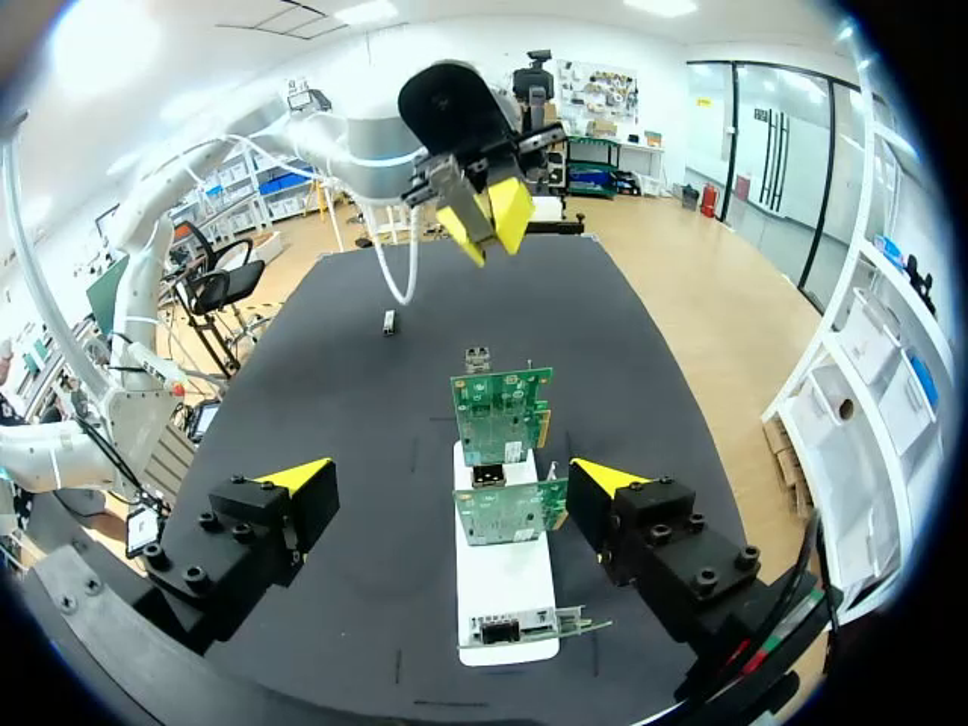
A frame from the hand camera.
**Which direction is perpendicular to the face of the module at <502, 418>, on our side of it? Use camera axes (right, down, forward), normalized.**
(0.08, 0.69, -0.72)

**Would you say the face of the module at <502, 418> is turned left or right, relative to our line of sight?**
right

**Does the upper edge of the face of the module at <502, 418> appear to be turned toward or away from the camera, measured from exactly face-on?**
toward

